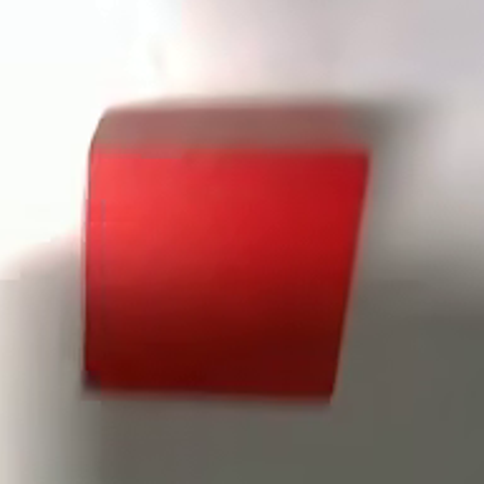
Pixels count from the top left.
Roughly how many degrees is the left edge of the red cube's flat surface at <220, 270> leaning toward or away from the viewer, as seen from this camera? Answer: 1° toward
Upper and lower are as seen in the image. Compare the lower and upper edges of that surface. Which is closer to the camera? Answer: Upper
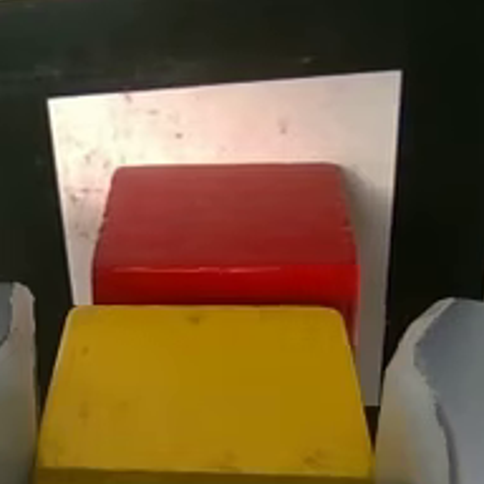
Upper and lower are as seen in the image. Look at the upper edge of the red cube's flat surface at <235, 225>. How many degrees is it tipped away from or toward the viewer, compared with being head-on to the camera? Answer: 64° away
